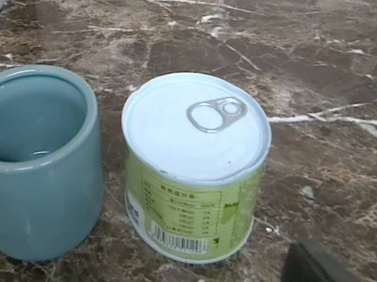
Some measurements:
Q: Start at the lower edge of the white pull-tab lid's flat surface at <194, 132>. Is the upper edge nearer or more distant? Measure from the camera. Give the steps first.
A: Normal (right, down, forward): x=0.10, y=-0.67, z=-0.73
Result: more distant
